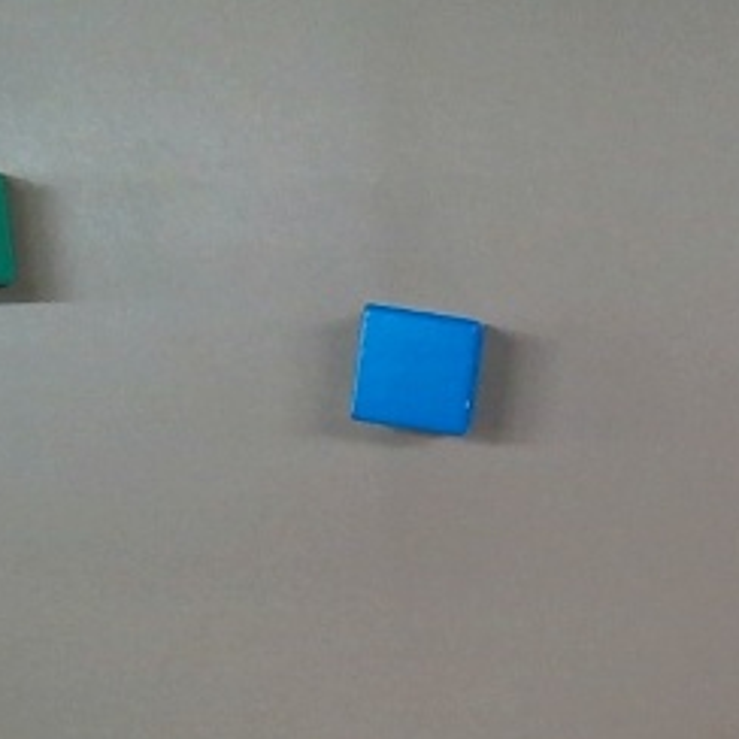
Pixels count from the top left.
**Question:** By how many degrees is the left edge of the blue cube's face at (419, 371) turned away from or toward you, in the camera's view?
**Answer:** Away from me by 7°

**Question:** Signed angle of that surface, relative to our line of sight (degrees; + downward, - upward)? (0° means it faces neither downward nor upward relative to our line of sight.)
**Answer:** 0

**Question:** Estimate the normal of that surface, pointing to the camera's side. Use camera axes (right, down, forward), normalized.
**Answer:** x=-0.17, y=0.00, z=-0.99

